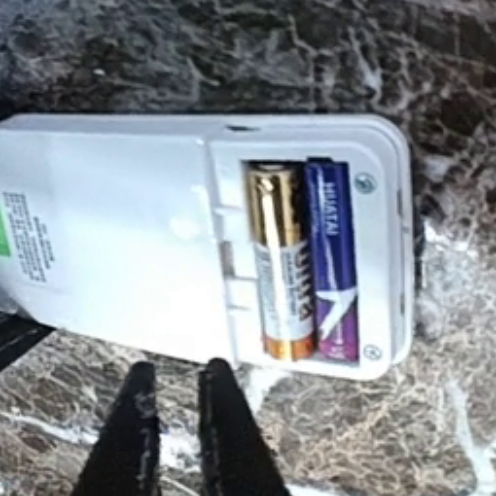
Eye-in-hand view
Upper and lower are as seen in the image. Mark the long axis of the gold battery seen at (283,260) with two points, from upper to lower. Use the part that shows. (272,161) and (292,359)
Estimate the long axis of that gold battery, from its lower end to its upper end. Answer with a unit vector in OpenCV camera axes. x=-0.11, y=-0.90, z=-0.42
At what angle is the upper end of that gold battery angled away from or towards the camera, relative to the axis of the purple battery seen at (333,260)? 0 degrees
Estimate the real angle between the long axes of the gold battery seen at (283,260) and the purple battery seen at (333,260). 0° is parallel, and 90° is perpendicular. 1 degree
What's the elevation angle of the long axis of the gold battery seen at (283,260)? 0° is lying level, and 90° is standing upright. 0 degrees
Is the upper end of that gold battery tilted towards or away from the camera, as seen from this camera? Towards
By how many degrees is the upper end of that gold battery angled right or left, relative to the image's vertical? Left by 6 degrees
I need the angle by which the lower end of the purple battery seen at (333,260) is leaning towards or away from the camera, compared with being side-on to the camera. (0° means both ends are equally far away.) Away by 27 degrees
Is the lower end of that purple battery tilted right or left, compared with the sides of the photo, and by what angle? Right by 4 degrees
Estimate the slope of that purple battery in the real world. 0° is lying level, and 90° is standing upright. 1 degree
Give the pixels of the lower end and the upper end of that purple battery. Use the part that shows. (339,362) and (326,158)
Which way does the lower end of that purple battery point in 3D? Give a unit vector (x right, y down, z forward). x=0.11, y=0.90, z=0.41
